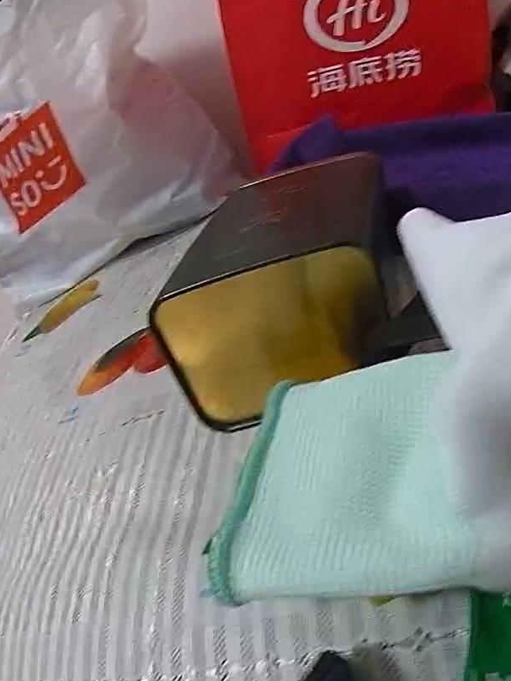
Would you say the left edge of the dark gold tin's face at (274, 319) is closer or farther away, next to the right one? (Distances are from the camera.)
farther away
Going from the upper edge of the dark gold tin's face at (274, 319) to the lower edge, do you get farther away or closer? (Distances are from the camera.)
farther away
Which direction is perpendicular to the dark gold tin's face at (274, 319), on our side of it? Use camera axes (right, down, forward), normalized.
x=-0.15, y=0.57, z=-0.81
